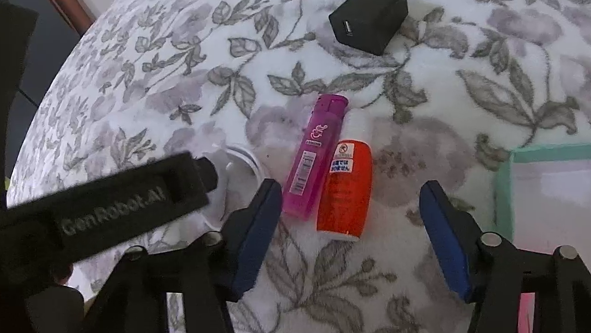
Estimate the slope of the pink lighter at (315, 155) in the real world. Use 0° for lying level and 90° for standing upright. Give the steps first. Ends: upper (336, 93); lower (294, 216)
Axis, lower to upper (right, down, forward): x=0.33, y=-0.91, z=0.24
Up: x=-0.35, y=-0.34, z=-0.87
Result: 0 degrees
